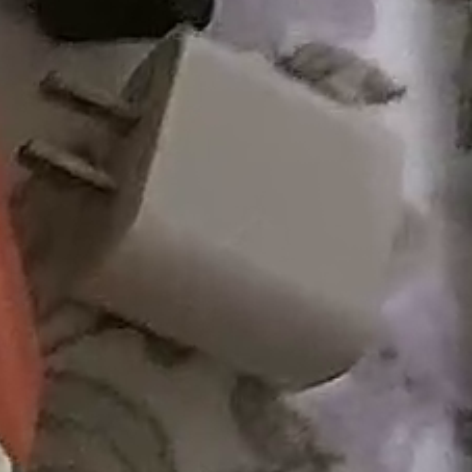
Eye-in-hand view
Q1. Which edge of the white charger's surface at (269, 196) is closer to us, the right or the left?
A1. The left edge.

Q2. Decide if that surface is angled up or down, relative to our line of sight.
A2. Up.

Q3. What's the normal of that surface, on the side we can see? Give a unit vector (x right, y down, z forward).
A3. [0.47, -0.28, -0.84]

